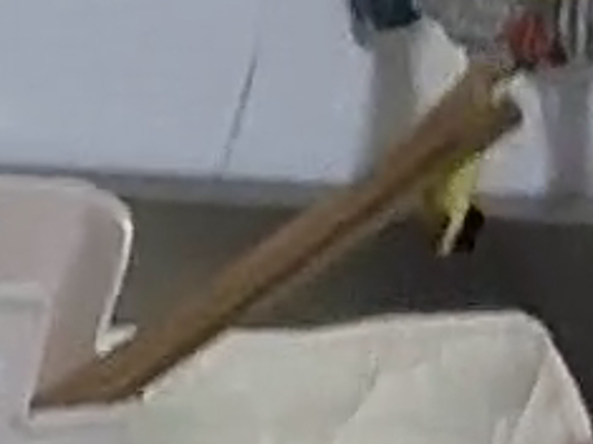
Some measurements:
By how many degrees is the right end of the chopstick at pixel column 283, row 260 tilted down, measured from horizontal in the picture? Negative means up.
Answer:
-36
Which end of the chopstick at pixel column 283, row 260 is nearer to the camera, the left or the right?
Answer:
the right end
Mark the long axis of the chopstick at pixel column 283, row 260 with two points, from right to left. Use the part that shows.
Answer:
column 511, row 91 and column 48, row 422
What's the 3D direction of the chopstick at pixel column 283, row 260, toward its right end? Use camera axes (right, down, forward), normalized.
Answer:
[0.77, -0.54, -0.33]
